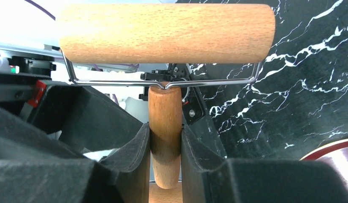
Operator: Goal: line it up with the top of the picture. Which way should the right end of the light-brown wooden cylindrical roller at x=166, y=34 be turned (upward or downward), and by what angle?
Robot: Turn it 1 degree up.
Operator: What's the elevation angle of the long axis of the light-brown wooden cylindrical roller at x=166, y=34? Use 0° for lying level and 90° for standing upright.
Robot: 55 degrees.
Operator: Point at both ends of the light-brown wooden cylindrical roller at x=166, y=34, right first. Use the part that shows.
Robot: x=273, y=37 and x=57, y=32
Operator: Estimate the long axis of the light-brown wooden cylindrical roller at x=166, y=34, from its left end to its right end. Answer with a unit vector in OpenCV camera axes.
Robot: [1.00, 0.02, 0.03]
